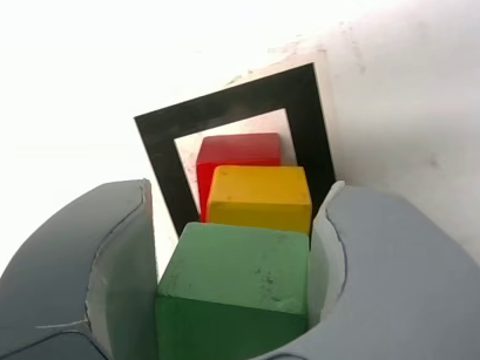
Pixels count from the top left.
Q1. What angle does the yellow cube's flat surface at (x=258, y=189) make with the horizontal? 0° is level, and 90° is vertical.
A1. 87 deg

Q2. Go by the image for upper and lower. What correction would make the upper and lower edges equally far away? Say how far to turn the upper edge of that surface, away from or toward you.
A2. turn it toward me by 63 deg

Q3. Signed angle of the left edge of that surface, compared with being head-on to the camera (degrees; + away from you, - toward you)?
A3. -3

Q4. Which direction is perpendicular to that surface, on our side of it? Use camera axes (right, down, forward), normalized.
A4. x=0.00, y=-0.90, z=-0.44

